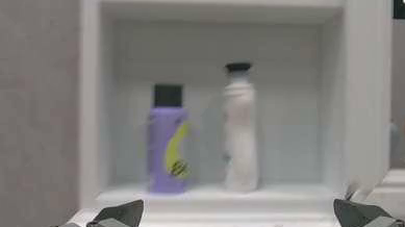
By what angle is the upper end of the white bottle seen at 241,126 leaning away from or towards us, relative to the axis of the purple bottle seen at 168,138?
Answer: 4 deg towards
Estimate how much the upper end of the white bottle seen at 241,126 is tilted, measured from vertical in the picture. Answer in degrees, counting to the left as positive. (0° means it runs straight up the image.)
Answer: 2
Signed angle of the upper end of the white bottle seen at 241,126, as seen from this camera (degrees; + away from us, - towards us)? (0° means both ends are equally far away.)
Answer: 1
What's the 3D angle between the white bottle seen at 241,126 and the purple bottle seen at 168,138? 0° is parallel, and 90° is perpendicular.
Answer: 4 deg
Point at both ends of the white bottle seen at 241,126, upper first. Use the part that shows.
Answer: 239,62 and 242,191
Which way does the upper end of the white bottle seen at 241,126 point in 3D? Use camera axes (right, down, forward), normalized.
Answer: x=-0.03, y=-1.00, z=0.05
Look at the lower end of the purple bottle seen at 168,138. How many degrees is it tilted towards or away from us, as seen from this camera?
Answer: 3 deg towards
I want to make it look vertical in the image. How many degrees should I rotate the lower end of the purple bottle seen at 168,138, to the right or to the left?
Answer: Turn it 1 deg right
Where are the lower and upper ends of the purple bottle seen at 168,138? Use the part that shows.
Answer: 166,193 and 169,85
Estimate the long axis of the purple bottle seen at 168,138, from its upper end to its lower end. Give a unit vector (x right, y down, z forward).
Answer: x=-0.01, y=0.99, z=-0.11
